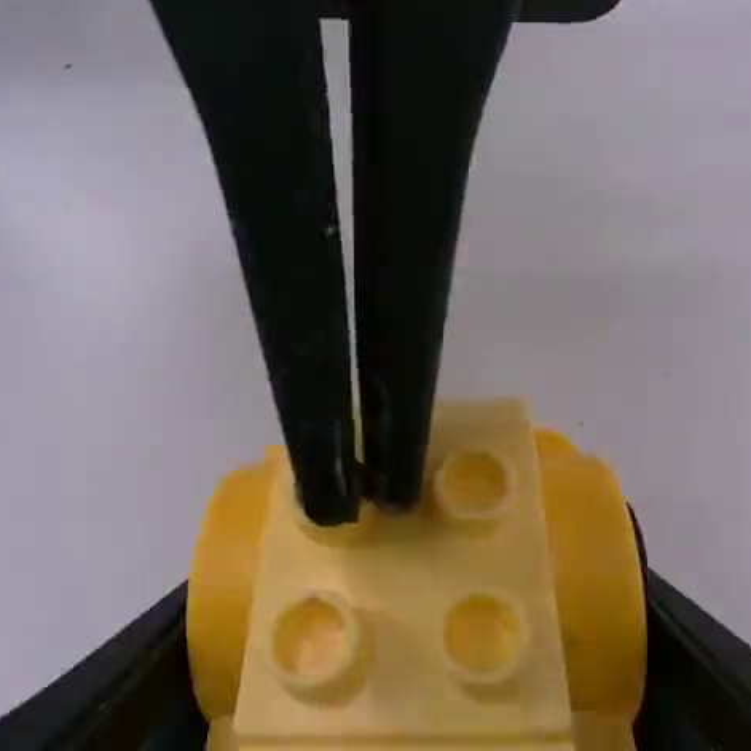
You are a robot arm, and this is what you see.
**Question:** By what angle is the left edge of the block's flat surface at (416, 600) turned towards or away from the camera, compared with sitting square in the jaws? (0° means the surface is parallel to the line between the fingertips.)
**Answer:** Away by 4 degrees

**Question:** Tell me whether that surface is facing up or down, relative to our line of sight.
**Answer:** Up

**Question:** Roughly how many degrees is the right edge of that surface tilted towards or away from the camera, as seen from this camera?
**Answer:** Towards by 5 degrees

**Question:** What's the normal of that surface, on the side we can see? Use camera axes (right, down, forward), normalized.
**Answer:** [-0.15, -0.51, -0.85]

